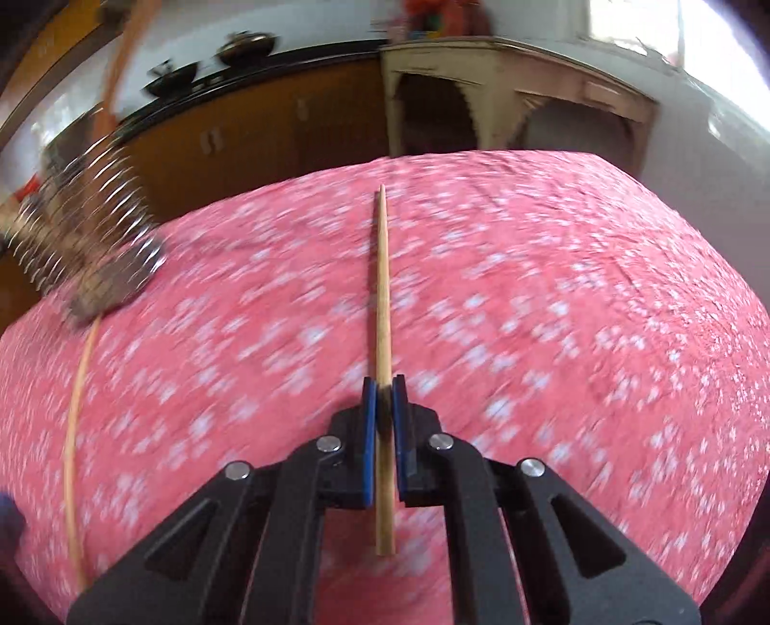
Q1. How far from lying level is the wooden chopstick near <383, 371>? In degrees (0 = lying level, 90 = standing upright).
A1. 1°

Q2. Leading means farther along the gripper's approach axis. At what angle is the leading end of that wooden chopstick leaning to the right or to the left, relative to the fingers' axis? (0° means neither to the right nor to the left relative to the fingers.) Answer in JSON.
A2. {"direction": "none", "degrees": 0}

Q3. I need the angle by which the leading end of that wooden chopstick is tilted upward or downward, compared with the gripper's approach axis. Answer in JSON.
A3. {"direction": "up", "degrees": 36}

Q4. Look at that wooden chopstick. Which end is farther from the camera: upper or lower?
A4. the upper end

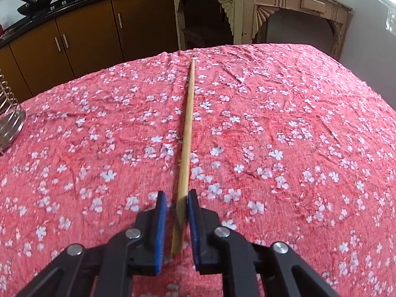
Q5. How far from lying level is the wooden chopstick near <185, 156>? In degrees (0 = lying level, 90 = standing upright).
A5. 0°

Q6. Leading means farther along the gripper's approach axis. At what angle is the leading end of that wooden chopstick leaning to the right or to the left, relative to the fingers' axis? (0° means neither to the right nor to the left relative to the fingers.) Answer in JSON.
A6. {"direction": "right", "degrees": 7}

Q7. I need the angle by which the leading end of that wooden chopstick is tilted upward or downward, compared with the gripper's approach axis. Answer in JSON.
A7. {"direction": "up", "degrees": 35}

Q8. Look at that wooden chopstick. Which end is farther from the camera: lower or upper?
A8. the upper end

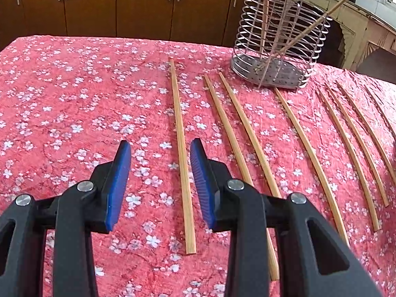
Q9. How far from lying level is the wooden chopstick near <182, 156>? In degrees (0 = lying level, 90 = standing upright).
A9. 1°

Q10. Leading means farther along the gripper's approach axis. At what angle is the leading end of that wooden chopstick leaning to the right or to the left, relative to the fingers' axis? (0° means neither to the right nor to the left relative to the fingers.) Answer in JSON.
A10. {"direction": "left", "degrees": 1}

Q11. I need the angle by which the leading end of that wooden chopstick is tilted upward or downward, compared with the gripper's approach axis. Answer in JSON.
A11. {"direction": "up", "degrees": 22}

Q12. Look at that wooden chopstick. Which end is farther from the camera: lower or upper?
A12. the upper end

